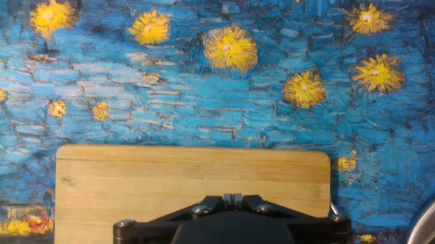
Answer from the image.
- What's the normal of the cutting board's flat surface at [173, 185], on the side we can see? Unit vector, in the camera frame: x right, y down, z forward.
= [-0.06, 0.05, -1.00]
